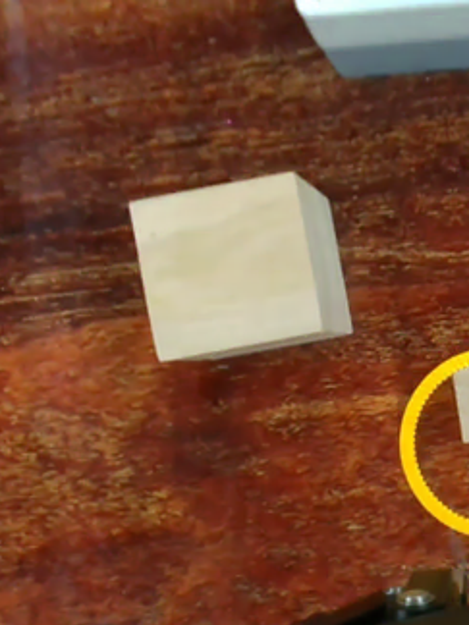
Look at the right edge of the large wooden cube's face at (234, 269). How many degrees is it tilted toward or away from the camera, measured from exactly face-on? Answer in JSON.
{"direction": "toward", "degrees": 17}
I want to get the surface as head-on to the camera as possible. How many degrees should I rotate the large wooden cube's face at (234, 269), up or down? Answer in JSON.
{"turn": "down", "degrees": 5}
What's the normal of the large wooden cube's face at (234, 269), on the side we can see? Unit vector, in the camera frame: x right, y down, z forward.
[-0.29, -0.03, -0.96]
